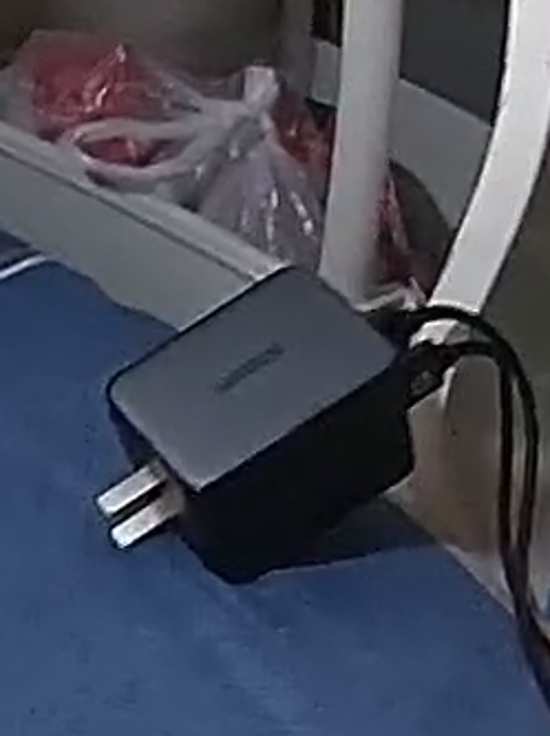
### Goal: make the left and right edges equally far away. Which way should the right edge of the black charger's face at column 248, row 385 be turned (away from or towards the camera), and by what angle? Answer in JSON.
{"turn": "away", "degrees": 8}

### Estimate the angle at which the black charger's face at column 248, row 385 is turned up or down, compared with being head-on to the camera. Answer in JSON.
{"direction": "up", "degrees": 38}

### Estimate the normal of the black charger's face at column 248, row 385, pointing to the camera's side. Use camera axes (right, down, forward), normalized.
(-0.09, -0.62, -0.78)

